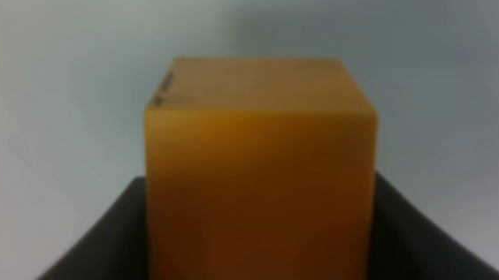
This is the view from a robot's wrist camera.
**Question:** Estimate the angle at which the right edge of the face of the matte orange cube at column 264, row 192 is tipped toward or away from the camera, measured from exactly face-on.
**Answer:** away from the camera by 3 deg

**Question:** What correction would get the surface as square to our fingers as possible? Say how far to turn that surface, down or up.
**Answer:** turn it down by 9 deg

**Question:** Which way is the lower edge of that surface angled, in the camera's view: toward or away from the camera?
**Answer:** away from the camera

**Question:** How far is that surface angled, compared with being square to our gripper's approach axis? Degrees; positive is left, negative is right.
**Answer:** 1

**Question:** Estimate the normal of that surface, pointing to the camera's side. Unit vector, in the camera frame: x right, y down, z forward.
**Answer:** [0.02, 0.35, -0.94]

